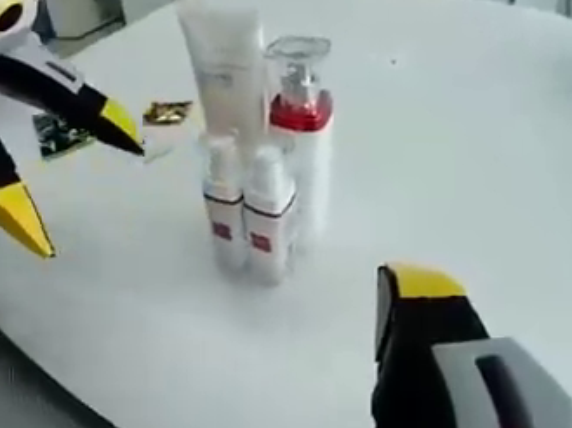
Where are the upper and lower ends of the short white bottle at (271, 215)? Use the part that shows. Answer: (270, 146) and (269, 284)
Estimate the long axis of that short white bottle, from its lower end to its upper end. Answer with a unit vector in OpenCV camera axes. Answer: (0.01, -0.77, -0.64)
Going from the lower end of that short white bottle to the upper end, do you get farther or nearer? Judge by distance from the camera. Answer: Nearer
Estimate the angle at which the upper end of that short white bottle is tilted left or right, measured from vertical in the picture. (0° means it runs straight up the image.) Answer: 0 degrees
